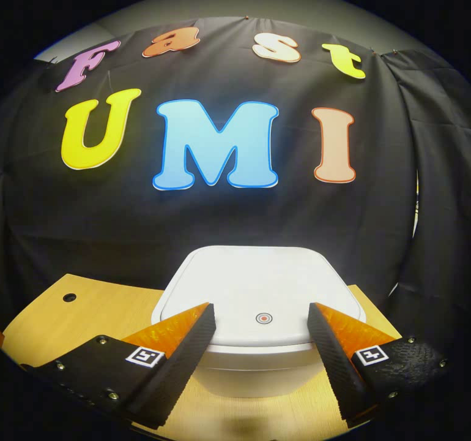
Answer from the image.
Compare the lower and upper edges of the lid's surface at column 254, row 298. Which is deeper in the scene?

the upper edge

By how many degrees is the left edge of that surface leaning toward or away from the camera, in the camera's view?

toward the camera by 2 deg

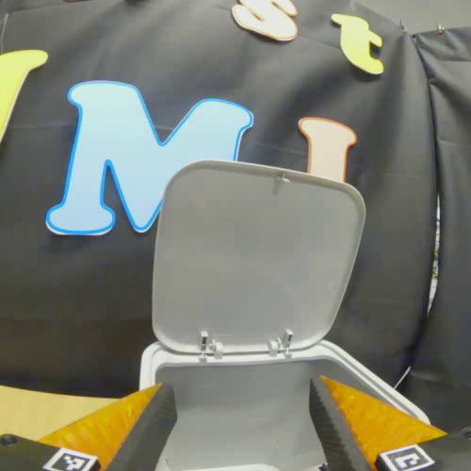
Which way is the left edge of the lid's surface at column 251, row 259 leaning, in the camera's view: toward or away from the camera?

toward the camera

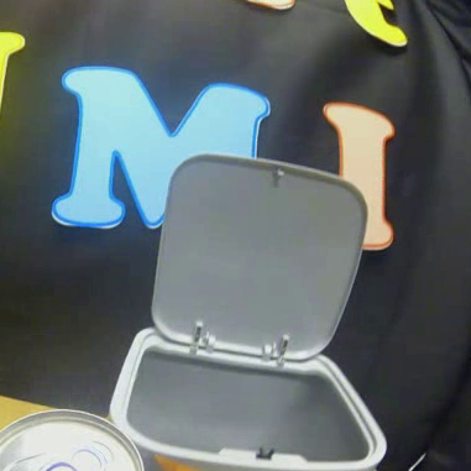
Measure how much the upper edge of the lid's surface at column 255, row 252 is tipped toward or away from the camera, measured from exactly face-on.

toward the camera by 15 deg

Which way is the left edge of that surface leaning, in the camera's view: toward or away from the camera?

toward the camera

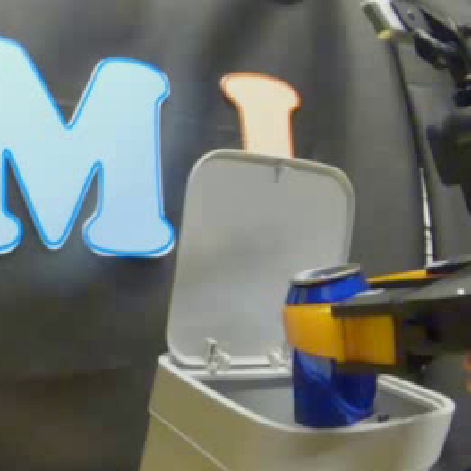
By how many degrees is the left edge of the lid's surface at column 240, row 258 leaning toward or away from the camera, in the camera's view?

toward the camera by 33 deg

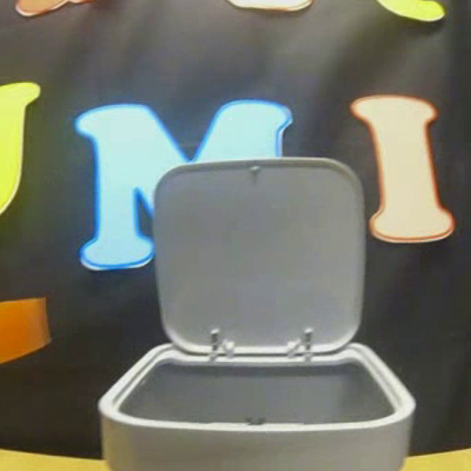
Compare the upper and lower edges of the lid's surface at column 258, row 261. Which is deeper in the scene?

the lower edge

